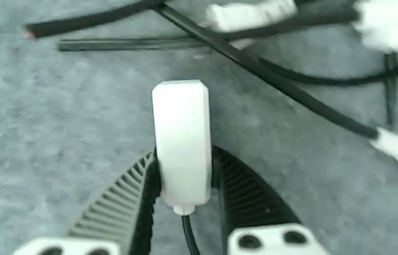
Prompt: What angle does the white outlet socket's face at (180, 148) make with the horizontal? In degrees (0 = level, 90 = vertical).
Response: 13 degrees

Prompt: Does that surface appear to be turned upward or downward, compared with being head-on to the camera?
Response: down

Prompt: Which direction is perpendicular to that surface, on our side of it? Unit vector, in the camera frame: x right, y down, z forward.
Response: [0.00, 0.28, -0.96]

